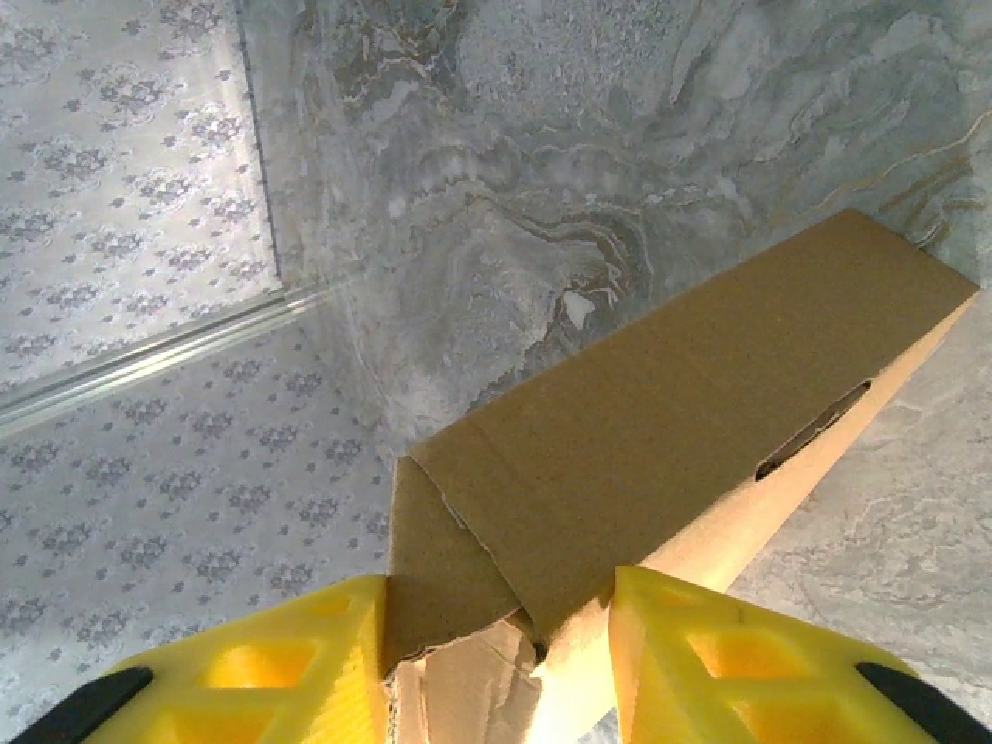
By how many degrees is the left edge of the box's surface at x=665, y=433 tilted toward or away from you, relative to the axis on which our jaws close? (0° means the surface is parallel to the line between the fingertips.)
6 degrees toward.
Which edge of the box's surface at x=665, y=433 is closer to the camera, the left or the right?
Left.
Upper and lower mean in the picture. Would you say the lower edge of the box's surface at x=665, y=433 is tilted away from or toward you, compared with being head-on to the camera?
Toward.
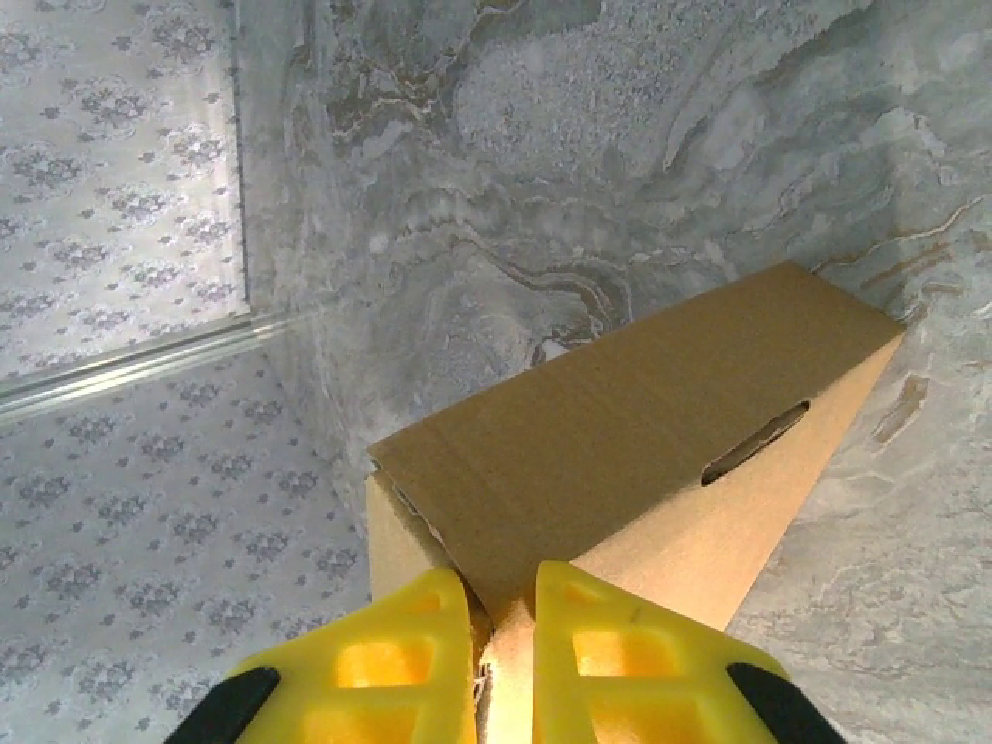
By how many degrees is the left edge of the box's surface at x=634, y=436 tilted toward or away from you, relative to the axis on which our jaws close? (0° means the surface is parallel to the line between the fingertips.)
7 degrees toward.
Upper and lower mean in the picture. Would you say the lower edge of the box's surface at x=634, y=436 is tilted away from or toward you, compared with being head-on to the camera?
Toward.
